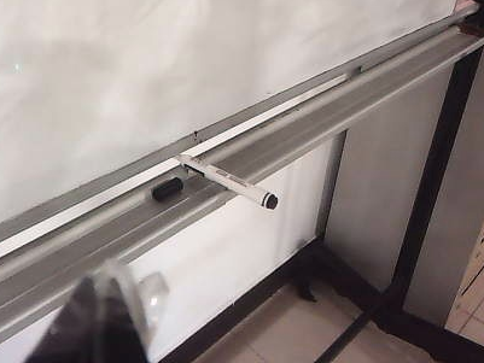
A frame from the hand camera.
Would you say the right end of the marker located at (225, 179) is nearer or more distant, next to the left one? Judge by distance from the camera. nearer
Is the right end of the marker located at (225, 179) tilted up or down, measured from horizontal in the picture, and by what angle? down by 25°
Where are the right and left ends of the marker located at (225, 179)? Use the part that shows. (277, 203) and (177, 156)
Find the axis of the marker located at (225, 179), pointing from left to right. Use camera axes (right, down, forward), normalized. x=0.82, y=0.36, z=-0.44
